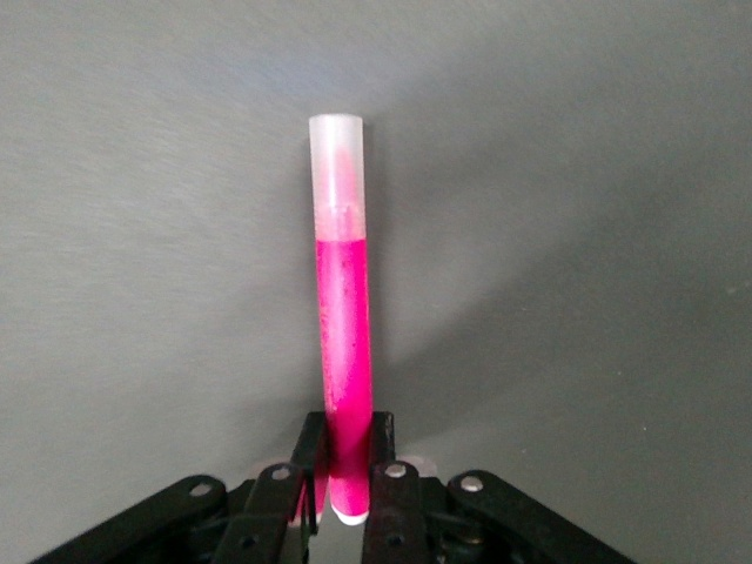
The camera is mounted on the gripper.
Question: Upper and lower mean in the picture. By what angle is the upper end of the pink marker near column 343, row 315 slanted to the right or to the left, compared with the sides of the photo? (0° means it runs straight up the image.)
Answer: to the left by 2 degrees

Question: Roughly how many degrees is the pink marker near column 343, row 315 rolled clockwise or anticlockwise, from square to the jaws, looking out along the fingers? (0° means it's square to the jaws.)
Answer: 0 degrees

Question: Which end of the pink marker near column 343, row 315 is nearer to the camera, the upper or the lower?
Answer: the upper end

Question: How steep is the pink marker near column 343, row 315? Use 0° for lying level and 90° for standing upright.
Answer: 3 degrees

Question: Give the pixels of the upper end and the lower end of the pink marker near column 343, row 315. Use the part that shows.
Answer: column 336, row 115 and column 351, row 524

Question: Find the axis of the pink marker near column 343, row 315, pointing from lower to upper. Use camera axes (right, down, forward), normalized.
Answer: (-0.02, -0.98, -0.19)

